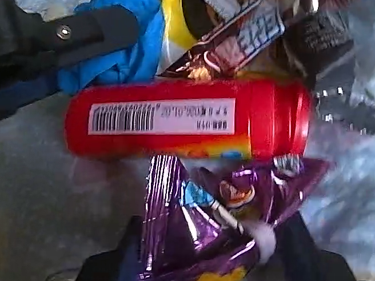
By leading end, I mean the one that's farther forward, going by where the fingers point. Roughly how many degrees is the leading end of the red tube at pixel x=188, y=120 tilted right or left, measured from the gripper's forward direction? 74 degrees left
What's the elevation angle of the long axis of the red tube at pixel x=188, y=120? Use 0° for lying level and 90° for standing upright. 1 degree
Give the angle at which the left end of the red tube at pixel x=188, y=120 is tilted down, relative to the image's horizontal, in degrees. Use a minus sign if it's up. 1
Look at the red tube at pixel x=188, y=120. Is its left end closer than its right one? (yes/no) no
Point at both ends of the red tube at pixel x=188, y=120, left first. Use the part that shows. x=64, y=124 and x=311, y=119
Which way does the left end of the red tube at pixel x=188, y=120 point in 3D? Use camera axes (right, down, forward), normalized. x=-0.94, y=0.00, z=0.34
